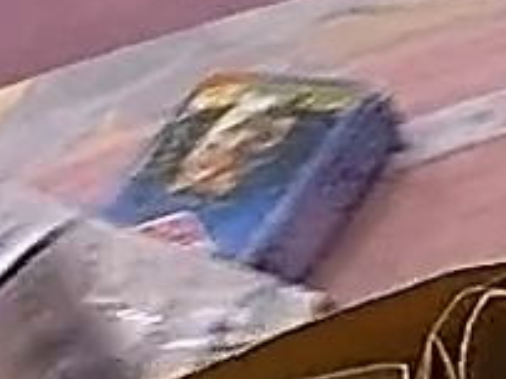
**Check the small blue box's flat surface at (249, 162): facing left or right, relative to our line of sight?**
left

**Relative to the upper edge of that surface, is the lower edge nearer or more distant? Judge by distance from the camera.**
nearer

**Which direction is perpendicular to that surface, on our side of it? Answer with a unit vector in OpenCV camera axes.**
x=-0.39, y=-0.72, z=-0.58

